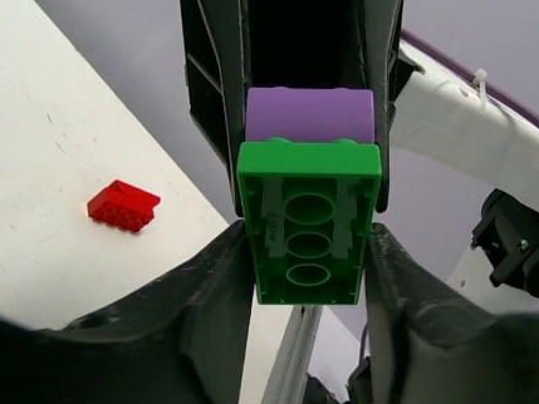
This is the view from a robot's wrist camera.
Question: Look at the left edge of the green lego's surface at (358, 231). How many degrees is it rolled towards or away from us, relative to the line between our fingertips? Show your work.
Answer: Normal (right, down, forward): (-0.05, 0.75, -0.66)
Line between the fingertips: (0.99, 0.00, -0.13)
Result: 2° towards us.

